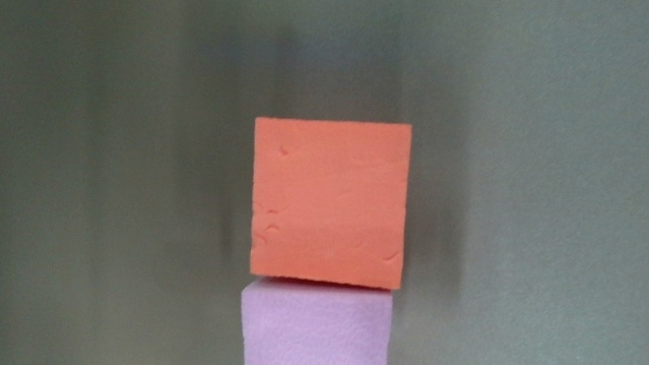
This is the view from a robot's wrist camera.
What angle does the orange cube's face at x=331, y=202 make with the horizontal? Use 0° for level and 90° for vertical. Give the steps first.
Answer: Normal (right, down, forward): (-0.22, -0.06, -0.97)
Up: (-0.27, -0.05, -0.96)
Result: 3 deg
